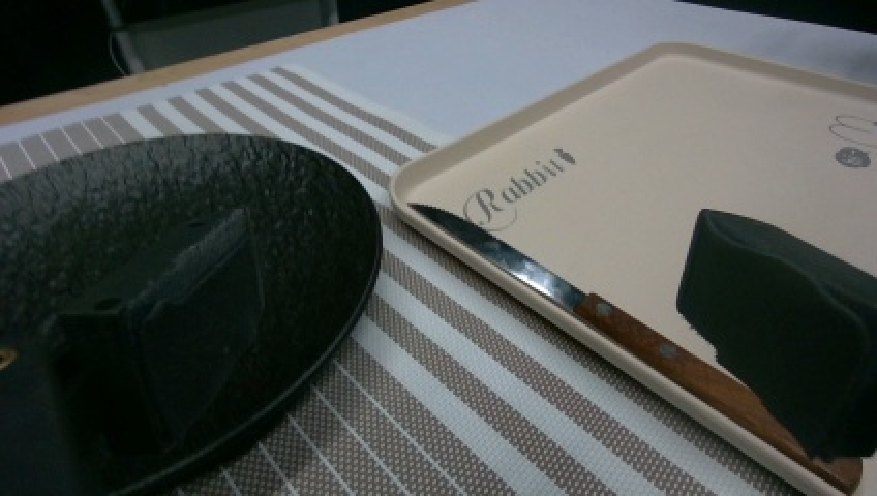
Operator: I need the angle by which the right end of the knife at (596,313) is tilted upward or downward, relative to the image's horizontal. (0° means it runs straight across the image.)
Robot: 32 degrees down
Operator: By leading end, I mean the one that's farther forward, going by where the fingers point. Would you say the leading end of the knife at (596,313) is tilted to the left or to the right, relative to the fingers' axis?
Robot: left
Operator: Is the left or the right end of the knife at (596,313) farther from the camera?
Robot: left
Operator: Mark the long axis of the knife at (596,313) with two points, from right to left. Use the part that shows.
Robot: (860,480) and (414,199)
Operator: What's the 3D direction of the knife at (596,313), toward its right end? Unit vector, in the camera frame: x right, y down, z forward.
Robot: [0.68, 0.47, -0.56]
